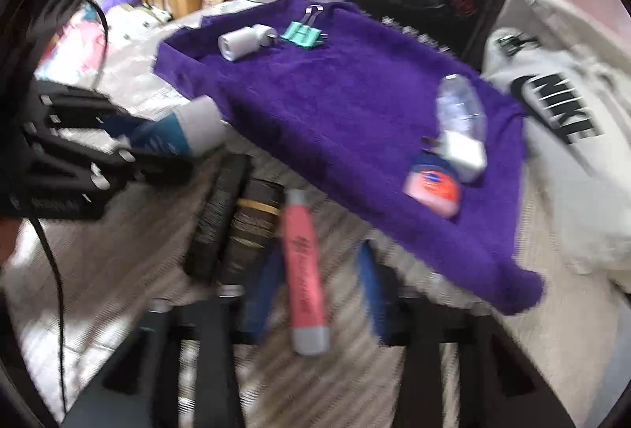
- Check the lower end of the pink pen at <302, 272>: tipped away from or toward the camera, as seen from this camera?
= Toward the camera
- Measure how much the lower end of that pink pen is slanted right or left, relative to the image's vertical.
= Right by 7°
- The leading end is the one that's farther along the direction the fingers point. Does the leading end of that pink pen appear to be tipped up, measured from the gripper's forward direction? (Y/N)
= Y
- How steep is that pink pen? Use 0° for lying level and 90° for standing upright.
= 2°
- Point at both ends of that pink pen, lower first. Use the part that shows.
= <313, 355> and <294, 189>
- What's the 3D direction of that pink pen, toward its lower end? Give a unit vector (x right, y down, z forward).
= (0.12, 0.90, -0.42)
